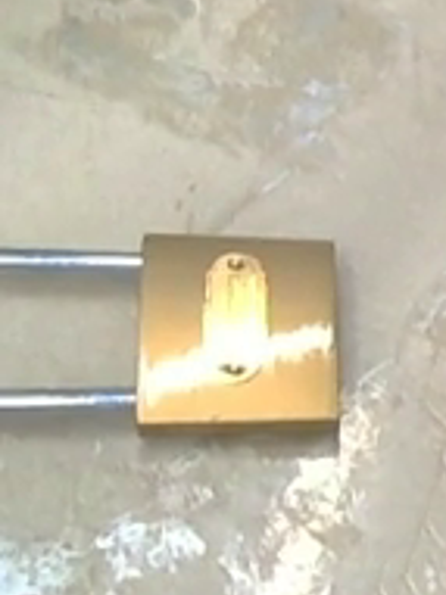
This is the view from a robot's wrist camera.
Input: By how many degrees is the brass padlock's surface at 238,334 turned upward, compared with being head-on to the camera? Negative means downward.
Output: 28
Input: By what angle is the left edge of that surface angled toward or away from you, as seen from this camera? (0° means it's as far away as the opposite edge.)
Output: 3 deg away
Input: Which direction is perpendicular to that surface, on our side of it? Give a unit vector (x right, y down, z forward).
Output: [-0.05, -0.49, -0.87]
